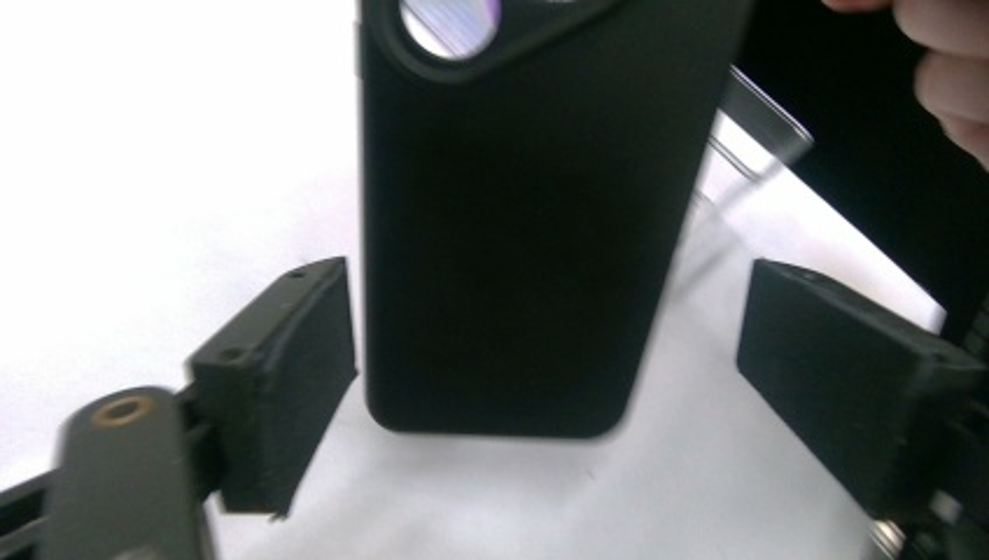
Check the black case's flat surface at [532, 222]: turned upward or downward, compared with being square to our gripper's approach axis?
Down.

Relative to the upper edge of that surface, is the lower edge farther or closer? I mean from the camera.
Farther.

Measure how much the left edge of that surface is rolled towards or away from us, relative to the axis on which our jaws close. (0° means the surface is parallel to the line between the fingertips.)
Towards by 4°.

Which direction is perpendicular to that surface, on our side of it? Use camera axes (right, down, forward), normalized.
[0.06, 0.45, -0.89]

